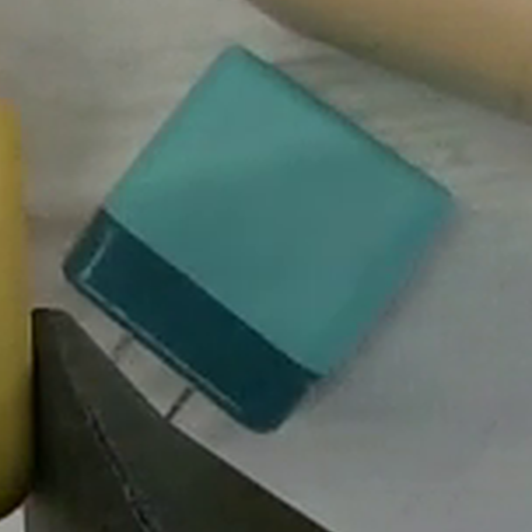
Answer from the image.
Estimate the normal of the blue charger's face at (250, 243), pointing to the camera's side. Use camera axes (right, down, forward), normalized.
x=-0.18, y=0.03, z=-0.98

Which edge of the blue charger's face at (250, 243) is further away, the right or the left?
The left edge

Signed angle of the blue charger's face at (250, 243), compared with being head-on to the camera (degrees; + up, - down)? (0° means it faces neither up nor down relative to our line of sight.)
-1

